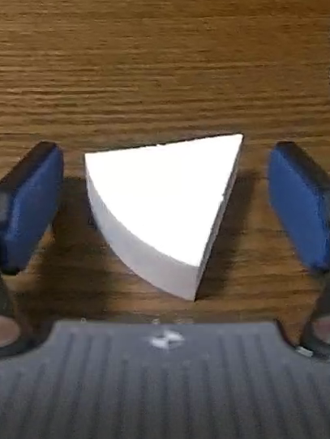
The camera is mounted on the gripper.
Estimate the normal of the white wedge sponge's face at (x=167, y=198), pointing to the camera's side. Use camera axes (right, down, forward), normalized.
(0.03, -0.52, -0.85)

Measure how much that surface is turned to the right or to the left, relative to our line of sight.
2° right

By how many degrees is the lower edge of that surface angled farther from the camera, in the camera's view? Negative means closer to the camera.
-34

